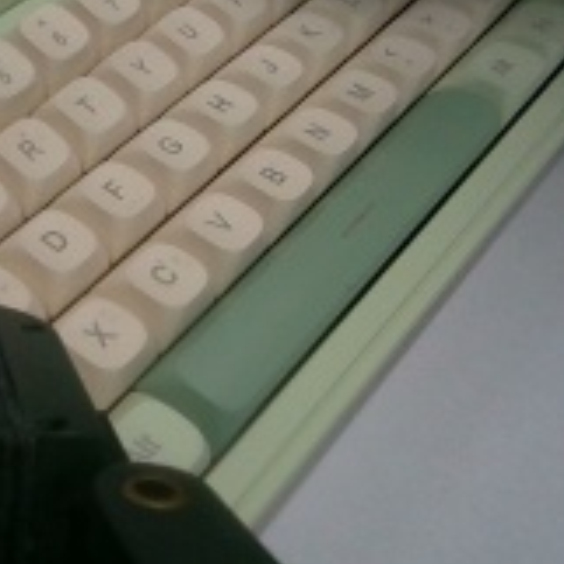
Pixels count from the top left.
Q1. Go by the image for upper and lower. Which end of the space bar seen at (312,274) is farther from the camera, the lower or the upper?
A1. Upper

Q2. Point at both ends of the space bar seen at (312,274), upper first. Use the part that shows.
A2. (479,94) and (172,423)

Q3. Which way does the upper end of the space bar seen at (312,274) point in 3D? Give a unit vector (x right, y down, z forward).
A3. x=0.47, y=-0.55, z=0.69

